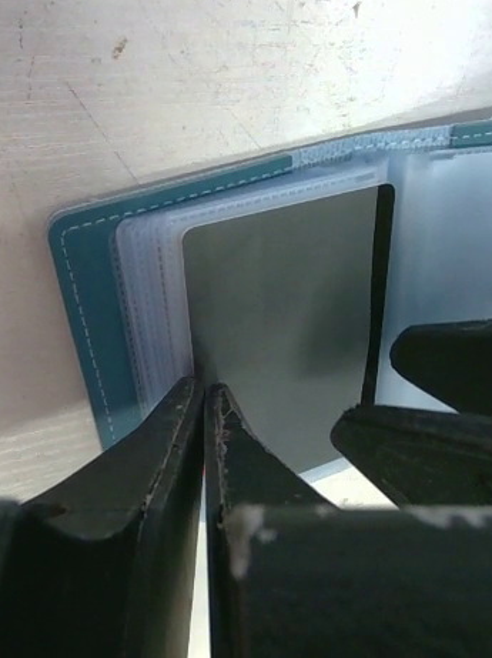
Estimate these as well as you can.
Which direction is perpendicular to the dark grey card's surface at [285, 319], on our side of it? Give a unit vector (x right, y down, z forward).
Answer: (0.36, 0.46, -0.81)
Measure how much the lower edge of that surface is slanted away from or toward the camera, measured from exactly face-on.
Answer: 29° away from the camera.
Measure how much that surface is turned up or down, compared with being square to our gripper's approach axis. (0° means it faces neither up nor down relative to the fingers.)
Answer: 22° up.
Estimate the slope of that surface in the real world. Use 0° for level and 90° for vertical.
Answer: 7°.
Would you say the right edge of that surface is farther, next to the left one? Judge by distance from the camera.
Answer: Yes.
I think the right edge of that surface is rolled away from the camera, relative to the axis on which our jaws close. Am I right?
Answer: Yes.
